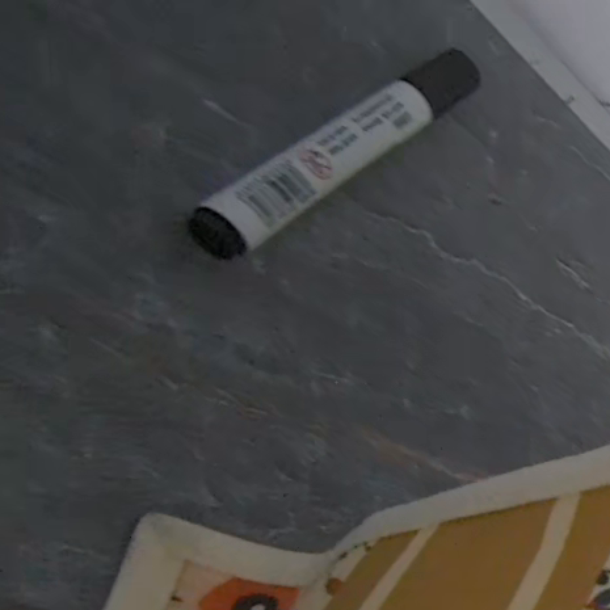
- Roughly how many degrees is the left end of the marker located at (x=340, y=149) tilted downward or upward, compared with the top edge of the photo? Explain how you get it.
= Ends: left (x=199, y=244); right (x=472, y=61)
Result: 34° down
